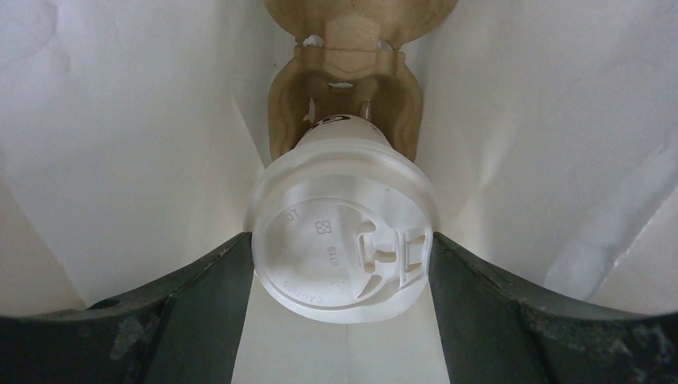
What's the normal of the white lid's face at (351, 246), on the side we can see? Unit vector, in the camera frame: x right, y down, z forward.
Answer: (-0.04, 0.31, -0.95)
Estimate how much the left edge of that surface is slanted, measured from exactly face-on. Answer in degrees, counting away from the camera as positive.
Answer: 0
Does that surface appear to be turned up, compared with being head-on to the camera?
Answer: no
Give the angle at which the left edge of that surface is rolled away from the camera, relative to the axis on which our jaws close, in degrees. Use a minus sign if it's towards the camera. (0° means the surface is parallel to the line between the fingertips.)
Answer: 1
